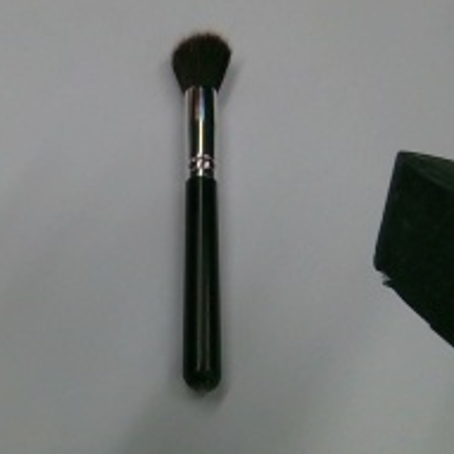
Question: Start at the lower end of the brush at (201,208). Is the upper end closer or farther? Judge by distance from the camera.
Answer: Farther

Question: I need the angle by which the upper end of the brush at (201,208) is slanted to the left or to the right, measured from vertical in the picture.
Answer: 0 degrees

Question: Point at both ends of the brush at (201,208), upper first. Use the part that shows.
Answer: (200,34) and (200,391)

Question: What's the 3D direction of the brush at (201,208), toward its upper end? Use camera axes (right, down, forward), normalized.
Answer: (-0.02, -0.89, 0.46)

